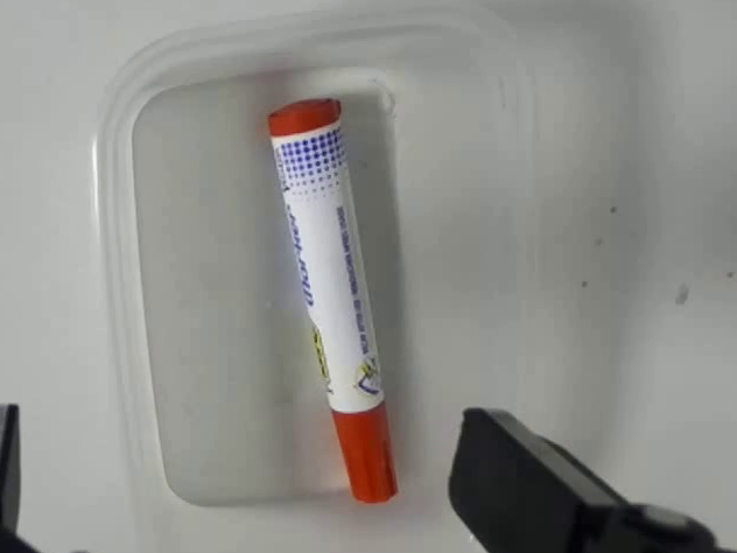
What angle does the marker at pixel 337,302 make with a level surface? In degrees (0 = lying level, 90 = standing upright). 3°
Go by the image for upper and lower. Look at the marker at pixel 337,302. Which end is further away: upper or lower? the lower end
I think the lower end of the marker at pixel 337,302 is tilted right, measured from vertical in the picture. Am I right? yes
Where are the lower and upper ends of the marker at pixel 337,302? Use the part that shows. 375,504 and 299,101
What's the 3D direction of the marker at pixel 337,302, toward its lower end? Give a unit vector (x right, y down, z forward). x=0.16, y=0.92, z=0.35
